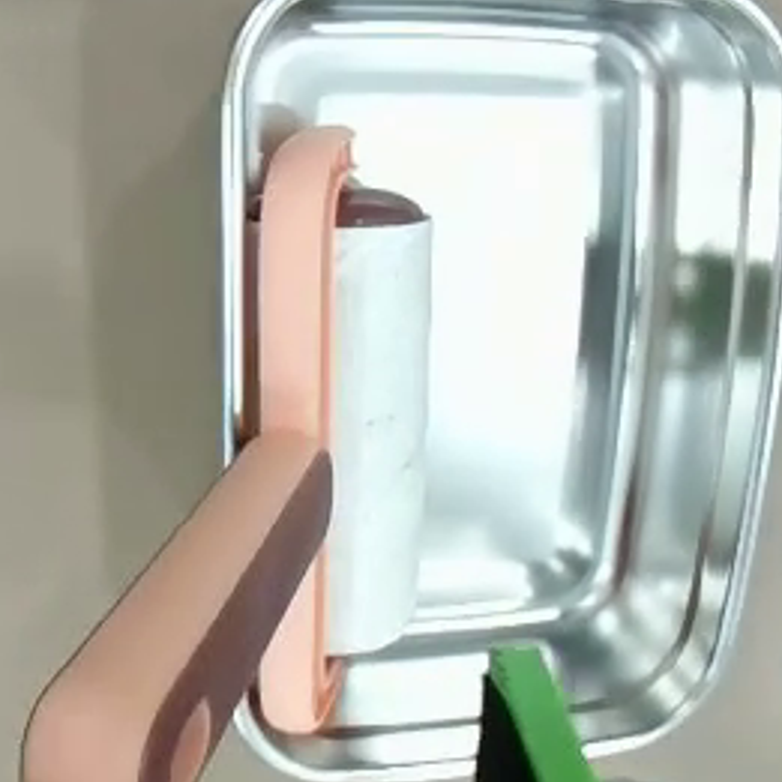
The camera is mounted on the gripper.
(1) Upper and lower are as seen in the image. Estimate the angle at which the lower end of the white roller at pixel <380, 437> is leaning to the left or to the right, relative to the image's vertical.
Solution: 1° to the left.
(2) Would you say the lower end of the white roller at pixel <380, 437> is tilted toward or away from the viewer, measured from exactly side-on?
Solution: Away from the viewer.
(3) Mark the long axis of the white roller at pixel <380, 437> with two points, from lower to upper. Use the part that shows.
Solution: <374, 657> and <382, 218>
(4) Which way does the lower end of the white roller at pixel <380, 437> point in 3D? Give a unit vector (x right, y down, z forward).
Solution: x=-0.02, y=0.96, z=0.28
